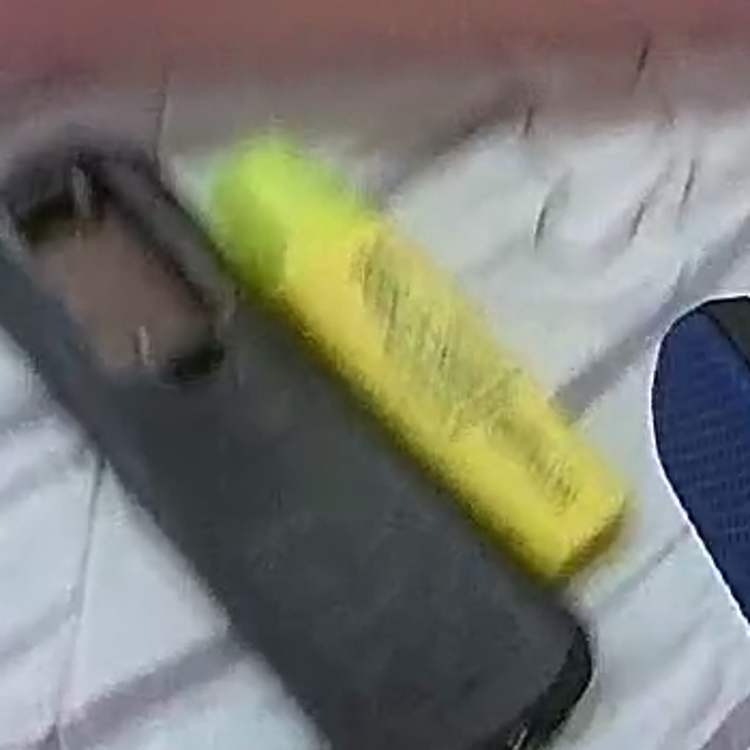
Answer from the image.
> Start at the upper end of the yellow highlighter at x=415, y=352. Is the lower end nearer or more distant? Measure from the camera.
Nearer.
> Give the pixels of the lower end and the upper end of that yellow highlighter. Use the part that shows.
x=601, y=549 and x=228, y=152
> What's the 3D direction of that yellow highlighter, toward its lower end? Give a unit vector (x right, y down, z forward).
x=0.64, y=0.71, z=-0.30
